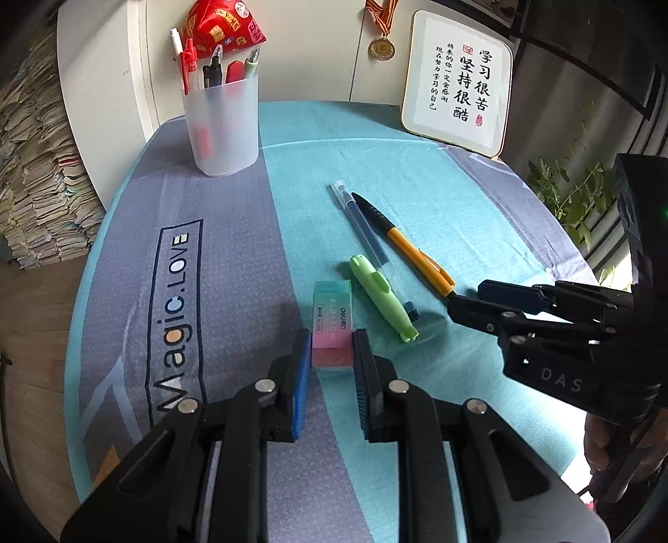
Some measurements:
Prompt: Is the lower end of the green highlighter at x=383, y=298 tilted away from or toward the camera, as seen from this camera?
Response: toward

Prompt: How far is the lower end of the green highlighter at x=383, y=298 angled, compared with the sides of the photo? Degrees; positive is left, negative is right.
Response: -35

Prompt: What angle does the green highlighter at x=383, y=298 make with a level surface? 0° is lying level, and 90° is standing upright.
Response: 2 degrees

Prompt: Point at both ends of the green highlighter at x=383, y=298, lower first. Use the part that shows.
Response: x=413, y=340 and x=353, y=255

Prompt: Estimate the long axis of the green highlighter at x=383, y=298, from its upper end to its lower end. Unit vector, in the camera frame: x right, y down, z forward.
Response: [0.49, 0.76, -0.43]

